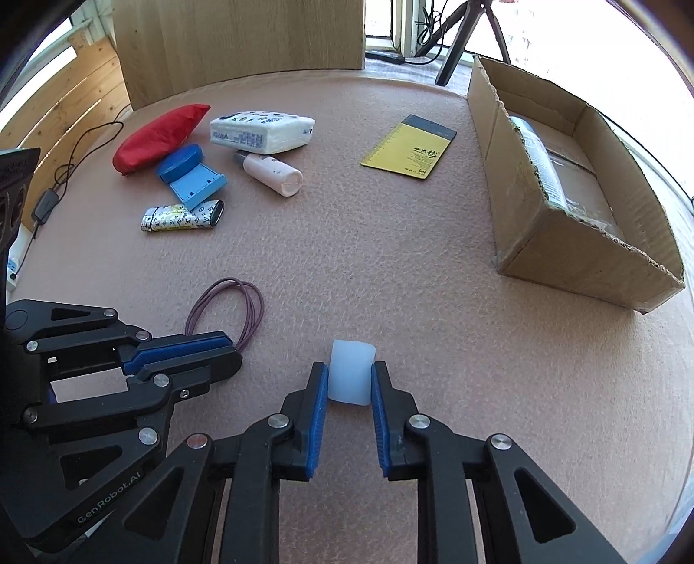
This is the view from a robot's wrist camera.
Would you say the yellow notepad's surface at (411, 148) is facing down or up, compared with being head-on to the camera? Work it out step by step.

Normal (right, down, forward): x=-0.07, y=-0.45, z=-0.89
Result: Up

